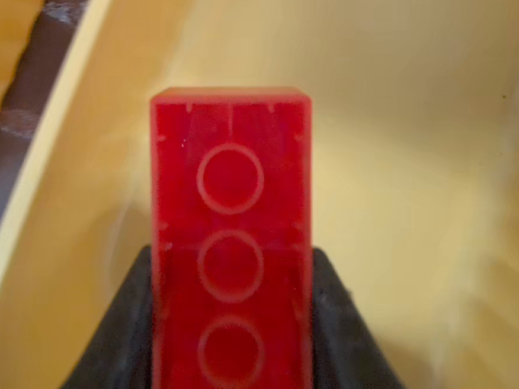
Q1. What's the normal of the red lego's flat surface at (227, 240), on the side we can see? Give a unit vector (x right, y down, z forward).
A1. (0.05, 0.31, -0.95)

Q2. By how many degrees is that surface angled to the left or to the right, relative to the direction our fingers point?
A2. left by 3 degrees

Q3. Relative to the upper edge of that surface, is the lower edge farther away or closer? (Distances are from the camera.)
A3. farther away

